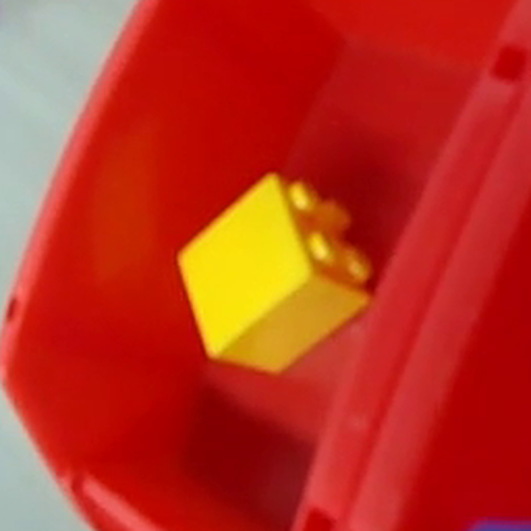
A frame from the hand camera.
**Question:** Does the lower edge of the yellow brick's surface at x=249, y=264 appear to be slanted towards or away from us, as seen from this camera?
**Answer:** towards

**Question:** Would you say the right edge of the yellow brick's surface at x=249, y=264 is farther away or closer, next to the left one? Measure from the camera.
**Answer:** closer

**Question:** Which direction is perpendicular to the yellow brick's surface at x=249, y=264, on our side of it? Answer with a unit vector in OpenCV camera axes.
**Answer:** [-0.58, -0.22, -0.78]

